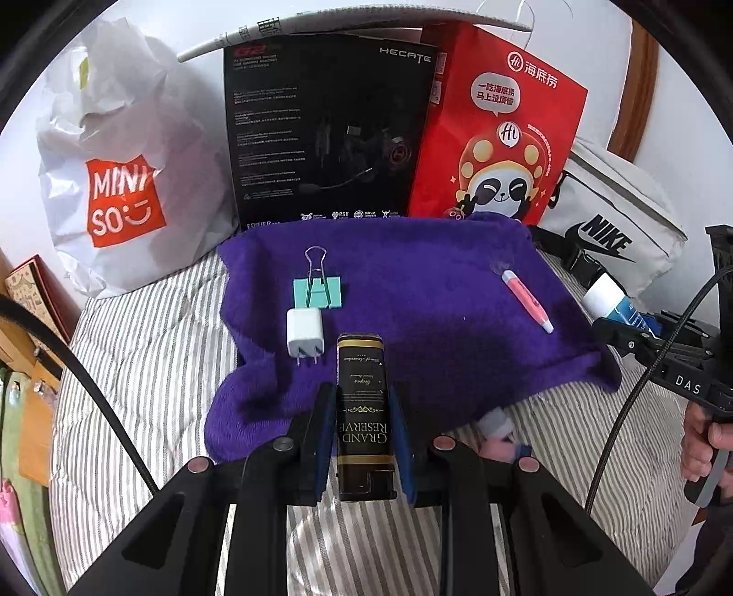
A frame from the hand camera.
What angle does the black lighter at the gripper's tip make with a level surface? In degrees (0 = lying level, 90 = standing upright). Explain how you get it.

Ends: lower [367, 501]; upper [359, 332]
Axis, upper to lower (right, down, forward): x=0.05, y=0.71, z=-0.70
Up: x=0.09, y=-0.66, z=-0.74
Result: 3°

